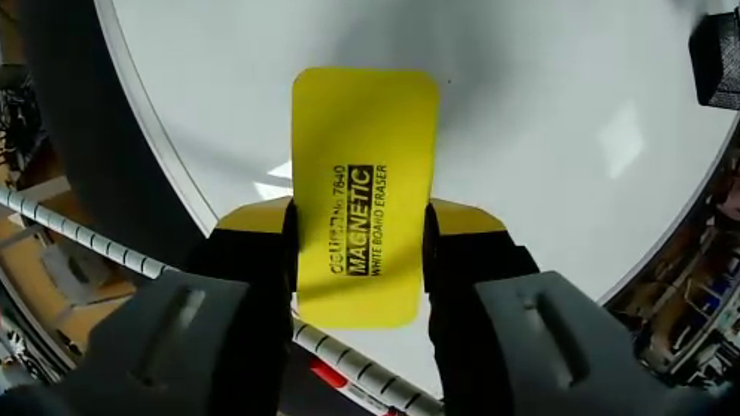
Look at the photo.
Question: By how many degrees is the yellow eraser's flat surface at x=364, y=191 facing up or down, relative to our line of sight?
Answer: 17° down

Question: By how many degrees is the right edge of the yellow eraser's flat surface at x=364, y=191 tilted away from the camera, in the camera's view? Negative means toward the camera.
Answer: 2

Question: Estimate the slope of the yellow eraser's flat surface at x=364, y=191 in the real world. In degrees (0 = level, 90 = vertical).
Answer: 5°

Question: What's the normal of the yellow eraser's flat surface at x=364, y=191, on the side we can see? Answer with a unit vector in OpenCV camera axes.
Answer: [0.05, 0.35, -0.94]

